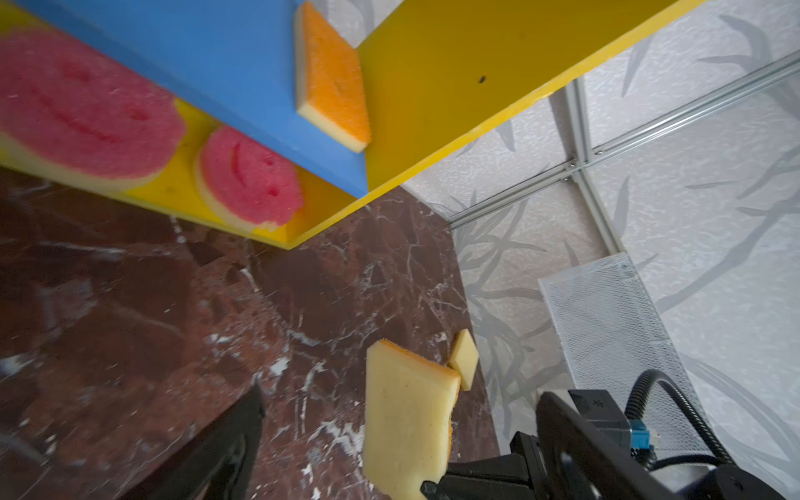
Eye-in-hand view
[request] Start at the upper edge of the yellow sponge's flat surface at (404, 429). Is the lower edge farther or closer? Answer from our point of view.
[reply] farther
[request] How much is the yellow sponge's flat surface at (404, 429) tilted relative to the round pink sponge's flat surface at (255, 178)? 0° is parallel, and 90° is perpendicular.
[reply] 90°
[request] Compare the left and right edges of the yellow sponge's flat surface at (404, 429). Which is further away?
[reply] left
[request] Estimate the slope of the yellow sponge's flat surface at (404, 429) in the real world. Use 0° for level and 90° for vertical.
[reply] 89°
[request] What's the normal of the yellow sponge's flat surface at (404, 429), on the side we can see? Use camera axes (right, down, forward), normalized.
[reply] (-0.47, 0.19, -0.86)
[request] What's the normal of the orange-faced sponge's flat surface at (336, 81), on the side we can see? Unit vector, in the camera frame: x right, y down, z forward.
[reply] (0.78, -0.33, -0.54)
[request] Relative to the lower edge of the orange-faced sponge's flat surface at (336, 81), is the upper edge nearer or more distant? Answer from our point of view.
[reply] more distant
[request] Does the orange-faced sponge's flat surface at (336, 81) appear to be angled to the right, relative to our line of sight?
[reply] yes
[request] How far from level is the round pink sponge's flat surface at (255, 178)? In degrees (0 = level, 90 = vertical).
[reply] 2°
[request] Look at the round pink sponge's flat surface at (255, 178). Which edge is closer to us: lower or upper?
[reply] lower
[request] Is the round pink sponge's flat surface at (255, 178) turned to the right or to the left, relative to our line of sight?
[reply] right
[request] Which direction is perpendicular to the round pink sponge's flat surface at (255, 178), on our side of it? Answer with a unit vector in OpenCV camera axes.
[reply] (0.80, -0.31, -0.52)
